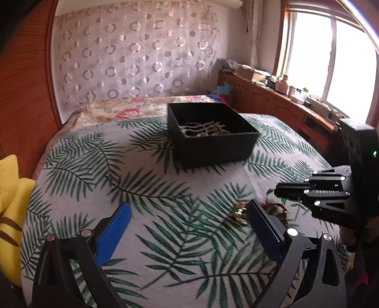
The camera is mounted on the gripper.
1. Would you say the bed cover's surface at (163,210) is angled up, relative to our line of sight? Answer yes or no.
yes
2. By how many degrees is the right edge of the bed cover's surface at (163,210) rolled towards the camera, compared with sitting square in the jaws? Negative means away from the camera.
-4
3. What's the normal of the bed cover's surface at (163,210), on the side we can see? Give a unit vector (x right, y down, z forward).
x=0.09, y=-0.77, z=-0.63
